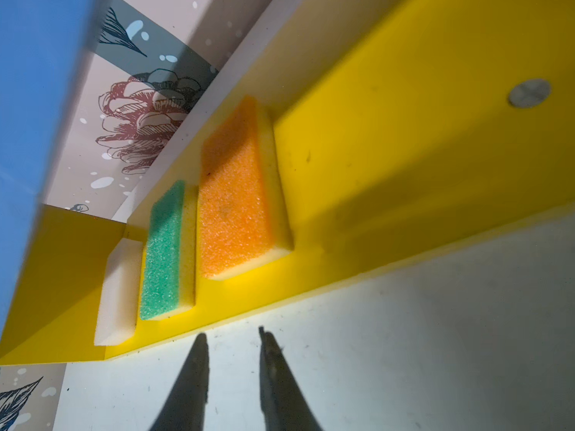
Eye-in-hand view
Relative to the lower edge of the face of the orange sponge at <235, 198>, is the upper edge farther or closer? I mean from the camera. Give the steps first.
Normal (right, down, forward): x=-0.65, y=-0.22, z=-0.73
Result: Farther
